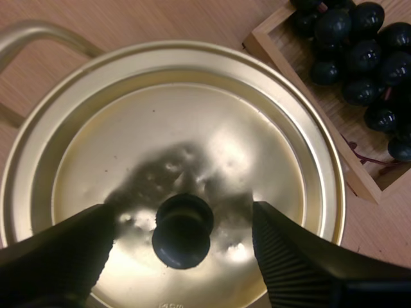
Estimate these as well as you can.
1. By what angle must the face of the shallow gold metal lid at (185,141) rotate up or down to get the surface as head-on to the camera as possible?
turn it up by 3°
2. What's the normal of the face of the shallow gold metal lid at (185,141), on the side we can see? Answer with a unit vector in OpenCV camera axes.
[0.07, 0.11, -0.99]
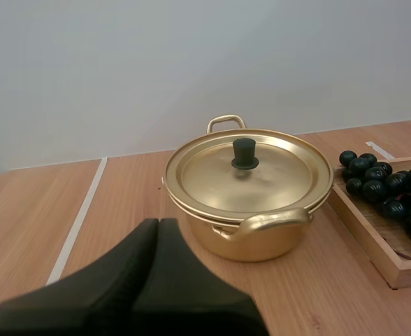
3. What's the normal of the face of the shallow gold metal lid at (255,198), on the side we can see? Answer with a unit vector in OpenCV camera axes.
[-0.06, -0.84, -0.54]
